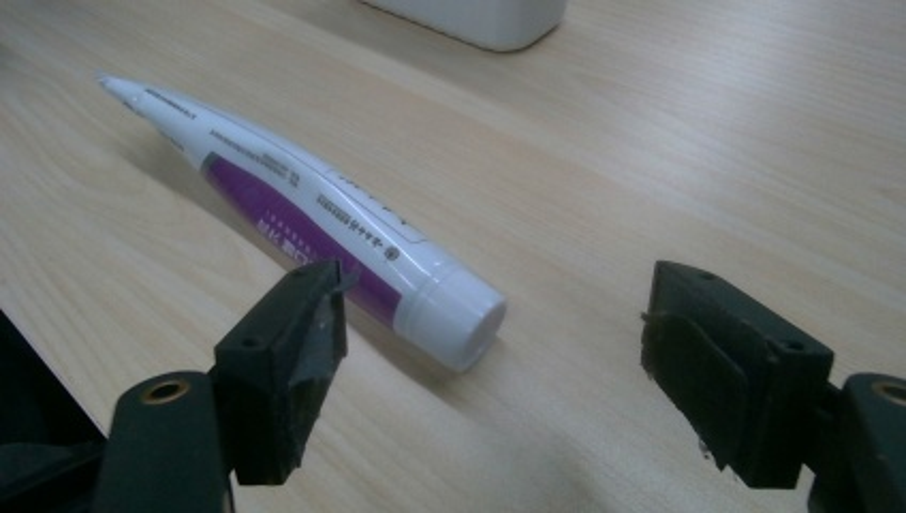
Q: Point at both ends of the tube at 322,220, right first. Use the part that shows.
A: 492,342 and 107,66
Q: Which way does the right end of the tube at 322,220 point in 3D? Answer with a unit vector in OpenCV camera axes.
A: [0.78, 0.51, -0.37]
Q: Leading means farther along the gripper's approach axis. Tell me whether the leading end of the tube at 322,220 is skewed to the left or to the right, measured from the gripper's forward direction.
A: Left
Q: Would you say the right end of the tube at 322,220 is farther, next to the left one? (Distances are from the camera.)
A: No
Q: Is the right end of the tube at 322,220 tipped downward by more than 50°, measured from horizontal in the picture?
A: No
